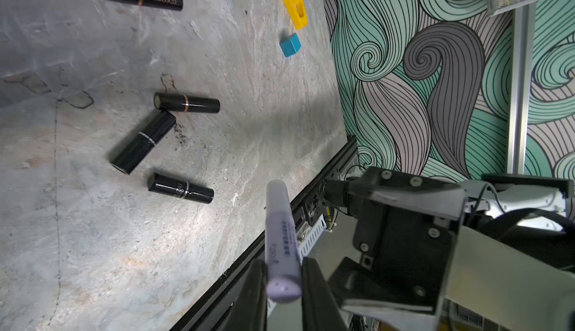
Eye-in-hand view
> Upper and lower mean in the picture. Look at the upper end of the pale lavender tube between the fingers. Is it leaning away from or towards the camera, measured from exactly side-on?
away from the camera
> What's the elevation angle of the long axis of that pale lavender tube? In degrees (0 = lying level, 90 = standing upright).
39°
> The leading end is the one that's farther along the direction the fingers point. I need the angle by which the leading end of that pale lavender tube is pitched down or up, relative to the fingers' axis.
10° down
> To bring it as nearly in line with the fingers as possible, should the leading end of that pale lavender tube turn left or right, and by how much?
turn it 3° right
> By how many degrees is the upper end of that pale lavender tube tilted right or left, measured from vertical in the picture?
3° left
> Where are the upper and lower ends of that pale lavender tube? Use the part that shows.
(x=277, y=179) and (x=285, y=302)
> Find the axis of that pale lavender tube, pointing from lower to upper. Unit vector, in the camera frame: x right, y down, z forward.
(-0.07, -0.33, 0.94)
